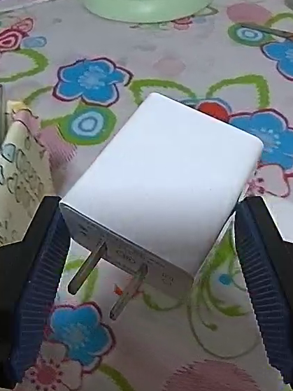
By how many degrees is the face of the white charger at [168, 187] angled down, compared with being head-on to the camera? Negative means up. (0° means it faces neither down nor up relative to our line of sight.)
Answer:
-28
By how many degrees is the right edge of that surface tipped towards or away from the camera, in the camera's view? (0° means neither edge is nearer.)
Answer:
3° away from the camera
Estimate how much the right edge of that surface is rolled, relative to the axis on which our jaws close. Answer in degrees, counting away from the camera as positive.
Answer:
1
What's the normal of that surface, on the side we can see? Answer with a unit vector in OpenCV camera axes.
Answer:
x=0.01, y=-0.46, z=-0.89
